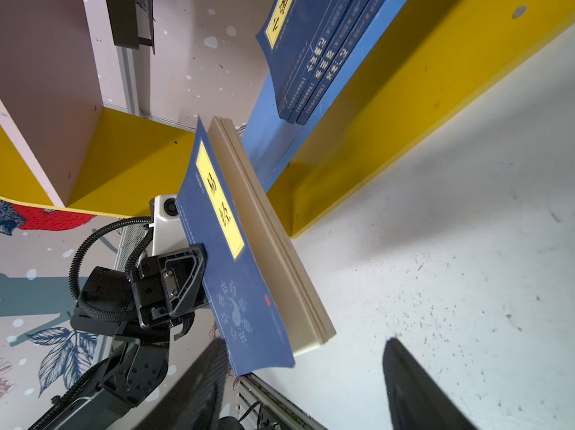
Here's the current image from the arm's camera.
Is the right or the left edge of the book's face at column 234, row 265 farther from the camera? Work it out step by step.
Normal (right, down, forward): x=-0.77, y=0.13, z=-0.63
Result: The left edge
